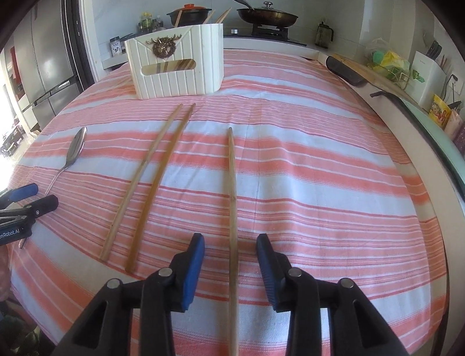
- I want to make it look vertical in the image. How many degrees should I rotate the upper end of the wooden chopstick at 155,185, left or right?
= turn it left by 21 degrees
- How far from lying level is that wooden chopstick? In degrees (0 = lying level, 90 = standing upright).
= 1 degree
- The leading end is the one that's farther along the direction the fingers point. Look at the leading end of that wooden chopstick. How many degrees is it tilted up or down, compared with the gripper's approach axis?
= up by 39 degrees
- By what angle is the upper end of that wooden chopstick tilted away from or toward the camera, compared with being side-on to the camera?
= away by 42 degrees
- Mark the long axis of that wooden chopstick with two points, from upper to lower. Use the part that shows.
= 194,103 and 128,271
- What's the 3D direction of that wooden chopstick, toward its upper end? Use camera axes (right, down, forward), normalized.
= x=0.07, y=-0.76, z=0.64
